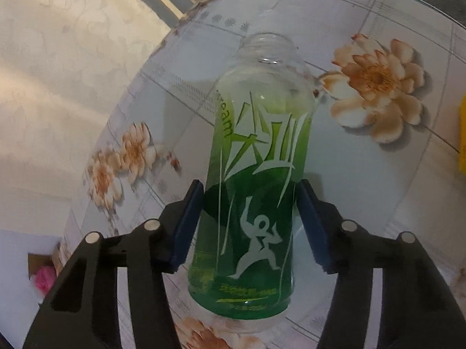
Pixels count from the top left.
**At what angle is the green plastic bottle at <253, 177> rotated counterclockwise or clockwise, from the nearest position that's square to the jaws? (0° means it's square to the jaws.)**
8° CW

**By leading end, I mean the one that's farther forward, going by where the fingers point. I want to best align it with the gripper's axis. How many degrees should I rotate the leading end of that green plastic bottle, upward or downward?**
turn it 59° down

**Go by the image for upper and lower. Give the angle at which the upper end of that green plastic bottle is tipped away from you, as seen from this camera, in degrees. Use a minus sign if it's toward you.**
7

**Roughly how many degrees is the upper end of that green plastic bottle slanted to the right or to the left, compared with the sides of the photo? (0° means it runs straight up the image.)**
7° right

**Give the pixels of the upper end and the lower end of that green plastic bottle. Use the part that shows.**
<267, 33> and <234, 318>

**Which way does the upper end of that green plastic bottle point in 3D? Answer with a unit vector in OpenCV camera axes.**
(0.13, -0.99, 0.08)

